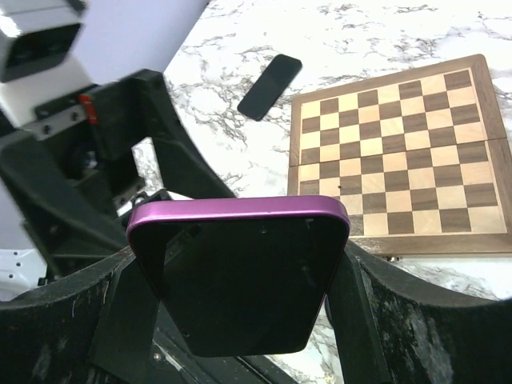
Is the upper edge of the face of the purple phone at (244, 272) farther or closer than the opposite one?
Closer
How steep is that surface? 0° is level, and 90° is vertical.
74°
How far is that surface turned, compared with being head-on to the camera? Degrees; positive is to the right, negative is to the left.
0
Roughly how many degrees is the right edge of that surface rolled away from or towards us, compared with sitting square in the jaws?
Away by 1°
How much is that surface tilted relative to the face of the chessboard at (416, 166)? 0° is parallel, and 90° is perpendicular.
72°
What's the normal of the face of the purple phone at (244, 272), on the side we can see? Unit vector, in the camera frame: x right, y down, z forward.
x=0.02, y=0.70, z=-0.71
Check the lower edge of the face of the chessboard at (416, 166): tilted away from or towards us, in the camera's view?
Towards
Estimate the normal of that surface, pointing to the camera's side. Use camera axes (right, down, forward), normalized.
x=-0.43, y=-0.38, z=-0.82
